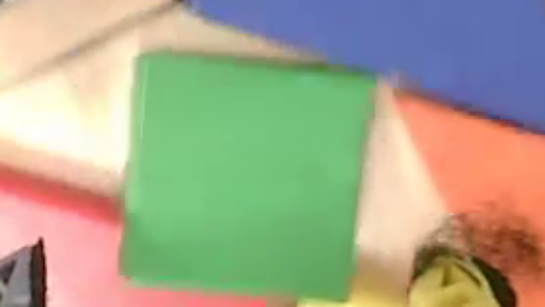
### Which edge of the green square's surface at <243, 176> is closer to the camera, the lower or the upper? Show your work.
Normal (right, down, forward): (0.15, 0.30, -0.94)
Result: upper

